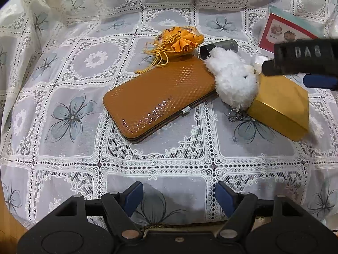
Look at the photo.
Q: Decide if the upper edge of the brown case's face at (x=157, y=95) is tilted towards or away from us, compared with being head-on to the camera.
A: away
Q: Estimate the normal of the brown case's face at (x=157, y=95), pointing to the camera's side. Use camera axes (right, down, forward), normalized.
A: x=-0.02, y=-0.47, z=-0.88
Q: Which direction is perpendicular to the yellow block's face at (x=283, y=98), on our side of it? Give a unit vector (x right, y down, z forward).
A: x=-0.03, y=-0.49, z=-0.87
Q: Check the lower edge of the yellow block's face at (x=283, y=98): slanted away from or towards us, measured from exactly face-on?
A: towards
